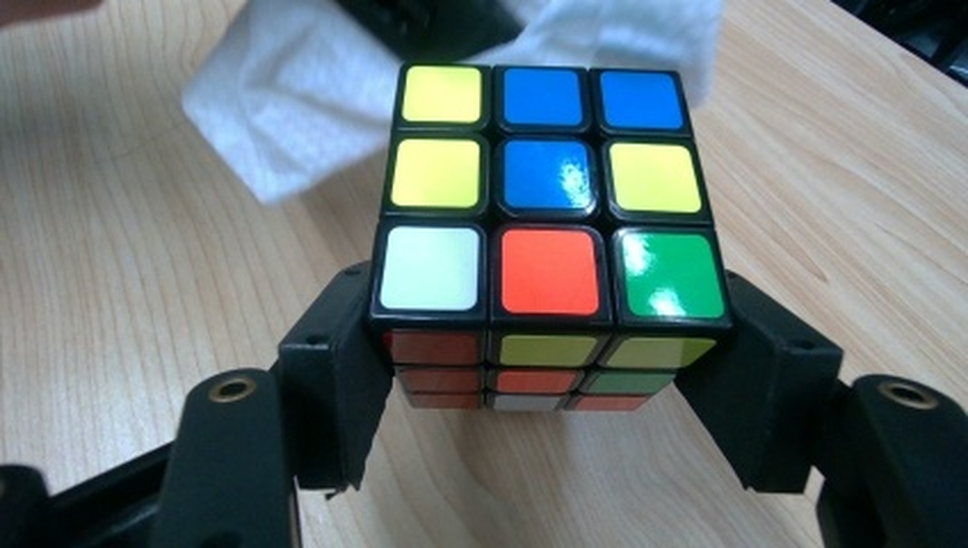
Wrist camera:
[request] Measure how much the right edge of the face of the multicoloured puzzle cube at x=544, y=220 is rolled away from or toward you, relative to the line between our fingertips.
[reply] Away by 2 deg.
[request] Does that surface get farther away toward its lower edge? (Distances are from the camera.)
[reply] No.
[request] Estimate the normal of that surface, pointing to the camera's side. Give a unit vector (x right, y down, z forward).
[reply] [0.04, -0.44, -0.90]
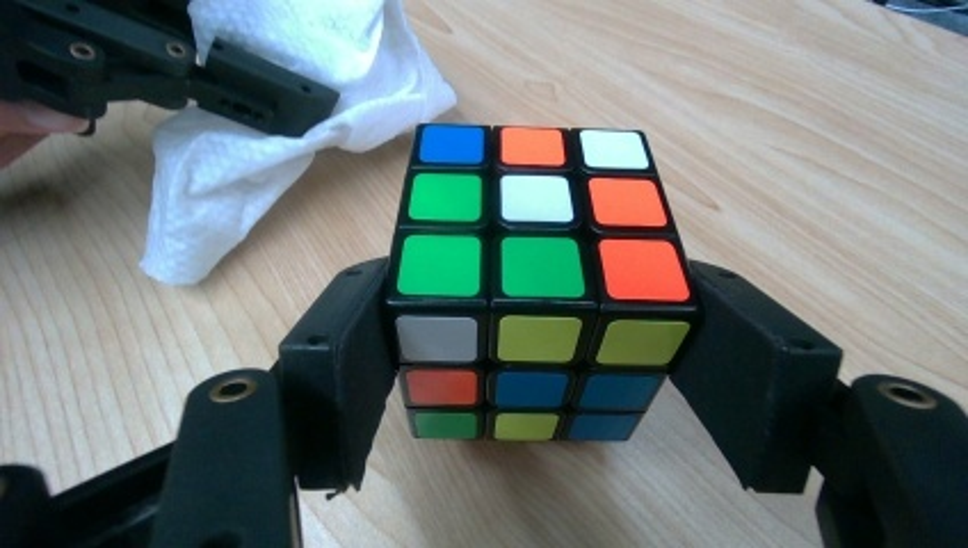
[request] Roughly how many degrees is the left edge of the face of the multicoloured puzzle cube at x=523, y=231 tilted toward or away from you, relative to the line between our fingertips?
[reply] Toward by 1 deg.
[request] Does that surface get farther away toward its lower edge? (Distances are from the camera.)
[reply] No.
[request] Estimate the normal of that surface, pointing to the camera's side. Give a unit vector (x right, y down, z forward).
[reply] [0.04, -0.59, -0.81]
